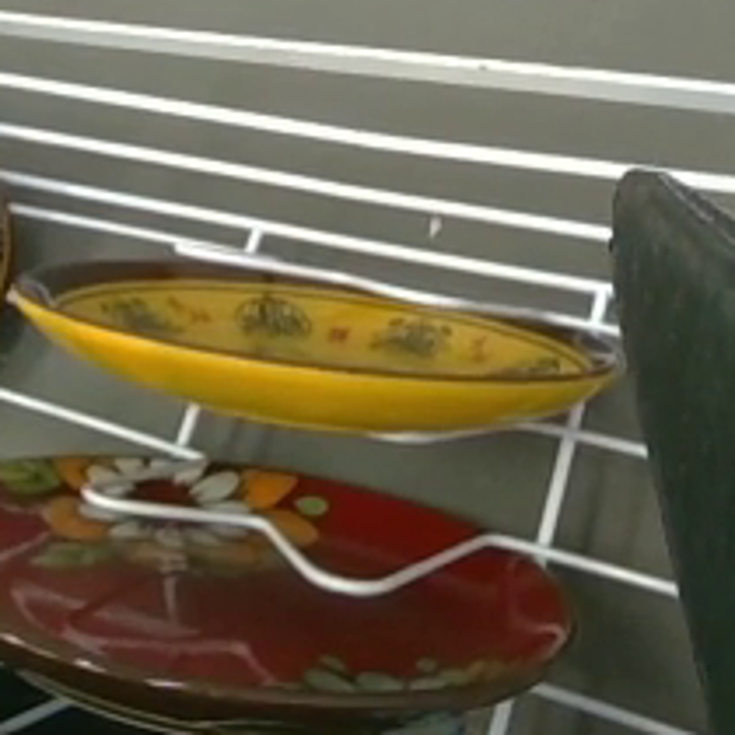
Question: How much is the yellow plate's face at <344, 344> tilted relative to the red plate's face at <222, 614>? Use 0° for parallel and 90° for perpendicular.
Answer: 11°.

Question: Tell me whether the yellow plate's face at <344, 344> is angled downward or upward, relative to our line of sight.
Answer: Upward.

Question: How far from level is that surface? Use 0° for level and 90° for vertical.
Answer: 53°.

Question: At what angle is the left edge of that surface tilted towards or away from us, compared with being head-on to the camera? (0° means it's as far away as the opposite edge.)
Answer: Towards us by 4°.

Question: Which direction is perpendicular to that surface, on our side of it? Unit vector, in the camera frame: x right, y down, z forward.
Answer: x=0.02, y=-0.94, z=-0.33

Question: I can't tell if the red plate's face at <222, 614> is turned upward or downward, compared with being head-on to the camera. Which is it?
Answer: Upward.

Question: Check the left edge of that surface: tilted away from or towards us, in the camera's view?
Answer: Towards us.

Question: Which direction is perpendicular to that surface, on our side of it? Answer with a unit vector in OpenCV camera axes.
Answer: x=0.16, y=-0.97, z=-0.20

